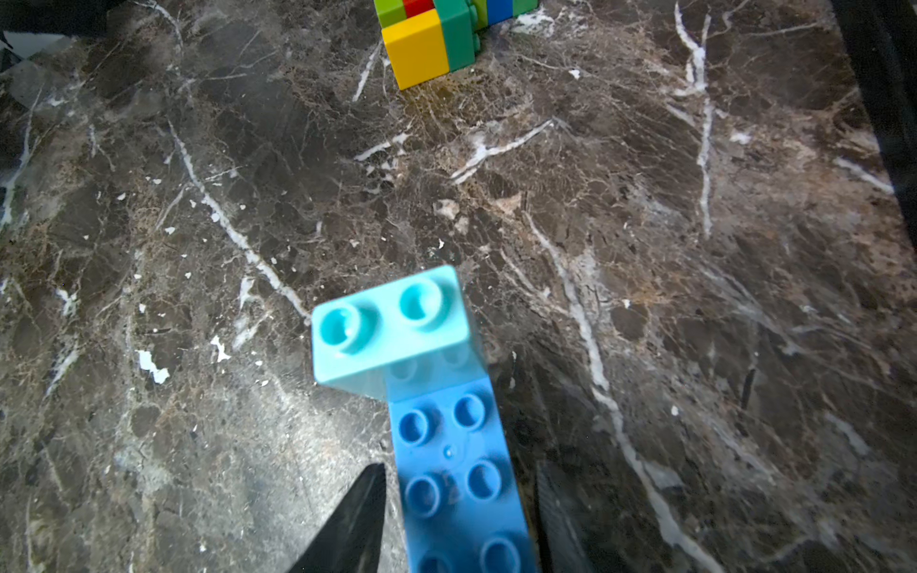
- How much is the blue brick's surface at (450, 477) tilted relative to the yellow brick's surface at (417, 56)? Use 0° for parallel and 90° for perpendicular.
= 90 degrees
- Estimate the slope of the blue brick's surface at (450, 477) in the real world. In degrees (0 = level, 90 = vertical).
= 3 degrees
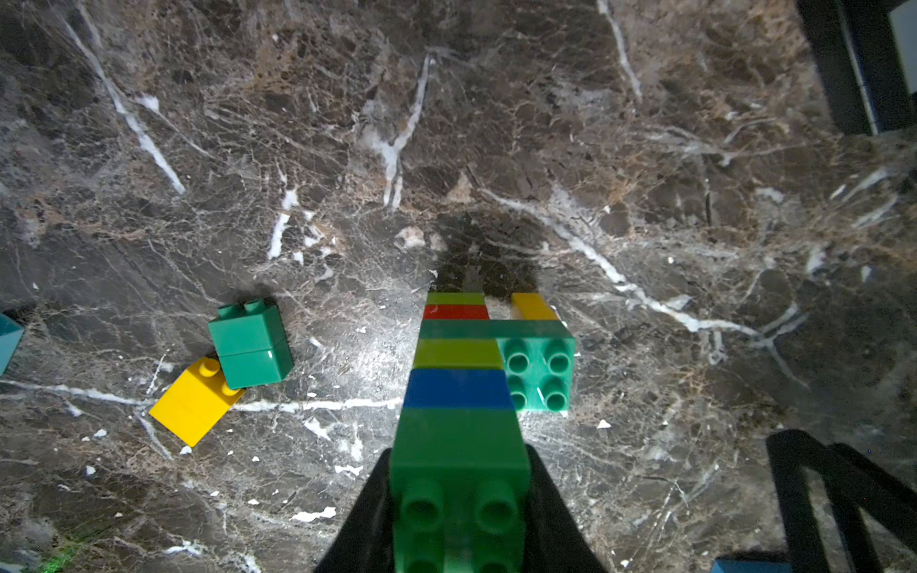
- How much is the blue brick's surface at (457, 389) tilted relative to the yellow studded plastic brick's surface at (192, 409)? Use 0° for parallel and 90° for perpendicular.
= 86 degrees
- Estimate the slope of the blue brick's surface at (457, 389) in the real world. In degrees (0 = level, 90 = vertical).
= 86 degrees
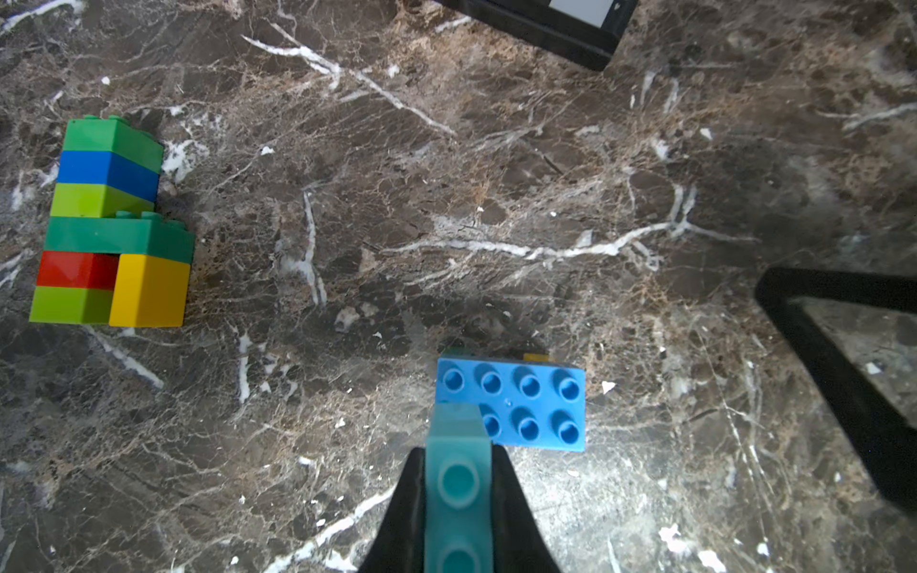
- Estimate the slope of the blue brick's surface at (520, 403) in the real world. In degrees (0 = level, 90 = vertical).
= 2 degrees
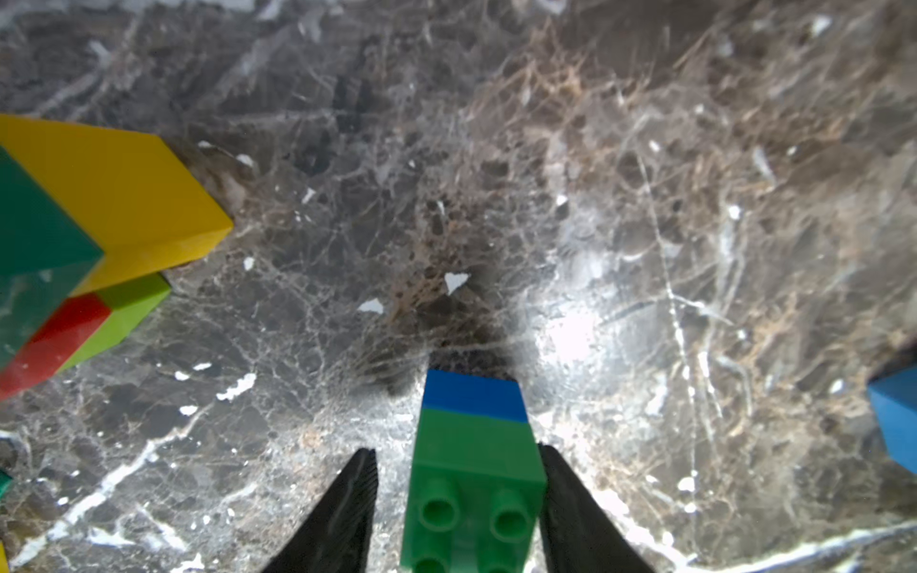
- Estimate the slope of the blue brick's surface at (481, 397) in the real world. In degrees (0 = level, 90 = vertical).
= 89 degrees
